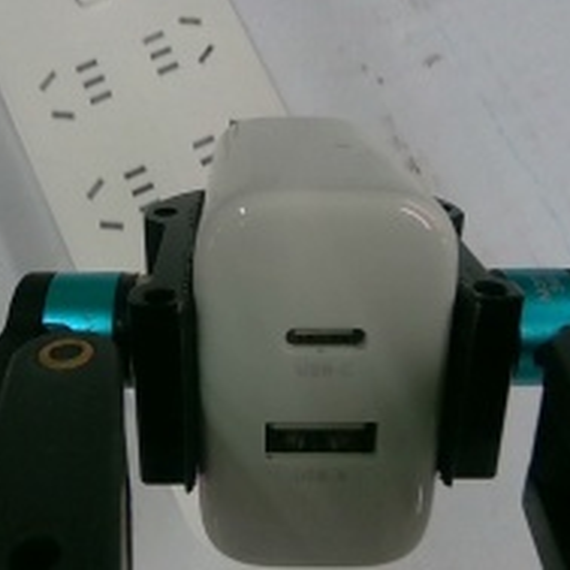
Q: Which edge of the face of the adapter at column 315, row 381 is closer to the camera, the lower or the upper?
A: The upper edge
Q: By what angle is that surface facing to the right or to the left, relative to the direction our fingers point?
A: To the left by 1 degree
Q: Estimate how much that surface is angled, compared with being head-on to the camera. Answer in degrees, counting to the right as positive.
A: 7
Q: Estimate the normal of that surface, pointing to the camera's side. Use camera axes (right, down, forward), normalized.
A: (0.07, 0.37, -0.93)
